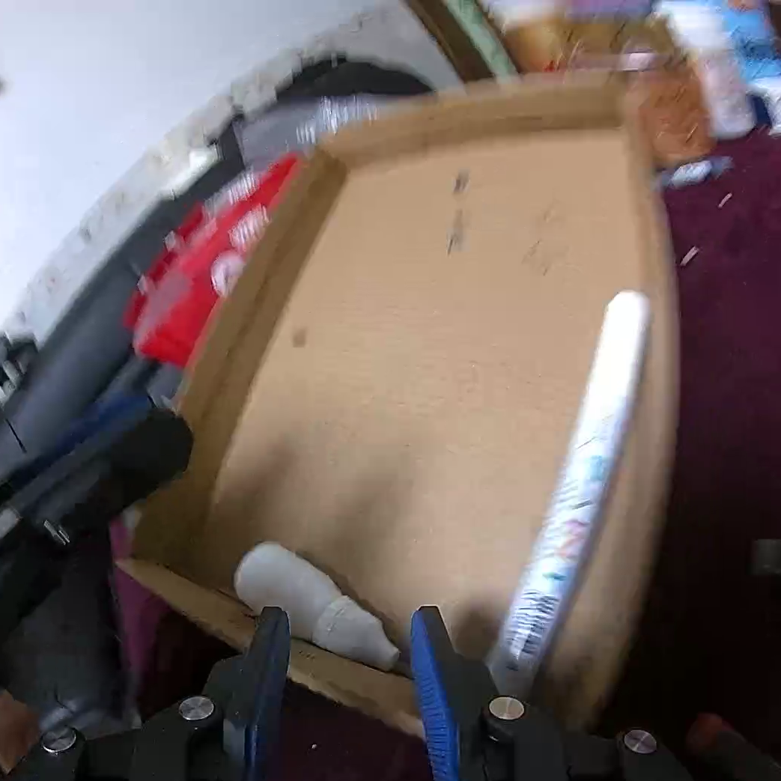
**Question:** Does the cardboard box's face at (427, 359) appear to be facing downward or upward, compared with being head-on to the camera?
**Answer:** Upward.

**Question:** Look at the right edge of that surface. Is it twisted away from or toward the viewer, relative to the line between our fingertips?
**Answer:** Toward the viewer.

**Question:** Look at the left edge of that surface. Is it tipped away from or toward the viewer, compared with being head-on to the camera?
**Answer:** Away from the viewer.

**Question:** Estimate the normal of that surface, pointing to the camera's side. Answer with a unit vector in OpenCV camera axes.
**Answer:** [-0.50, -0.48, -0.72]

